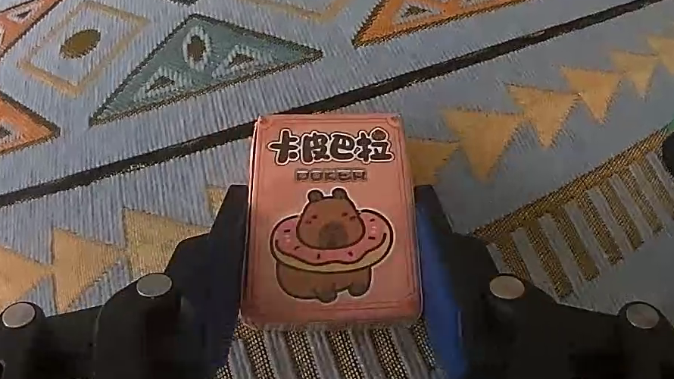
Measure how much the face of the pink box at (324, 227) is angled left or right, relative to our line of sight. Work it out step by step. Normal (right, down, forward): x=0.01, y=-0.42, z=-0.91
Result: 0°
